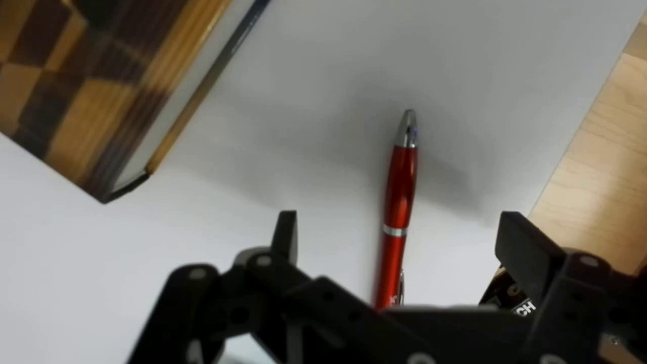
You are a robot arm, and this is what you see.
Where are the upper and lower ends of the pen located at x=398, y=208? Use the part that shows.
x=410, y=109 and x=385, y=310
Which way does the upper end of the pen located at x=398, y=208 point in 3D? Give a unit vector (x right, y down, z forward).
x=0.05, y=-0.95, z=-0.31
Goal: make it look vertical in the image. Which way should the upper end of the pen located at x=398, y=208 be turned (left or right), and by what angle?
Turn it left by 7 deg.
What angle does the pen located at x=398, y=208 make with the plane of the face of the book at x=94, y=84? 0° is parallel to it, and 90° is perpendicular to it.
2 deg.
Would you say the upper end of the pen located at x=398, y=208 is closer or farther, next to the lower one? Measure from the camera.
Closer.
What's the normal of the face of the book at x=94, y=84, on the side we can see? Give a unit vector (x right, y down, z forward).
x=-0.08, y=0.33, z=-0.94
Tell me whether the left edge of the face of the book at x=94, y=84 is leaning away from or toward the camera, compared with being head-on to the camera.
Away.
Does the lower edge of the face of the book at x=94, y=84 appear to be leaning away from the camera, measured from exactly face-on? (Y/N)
Y
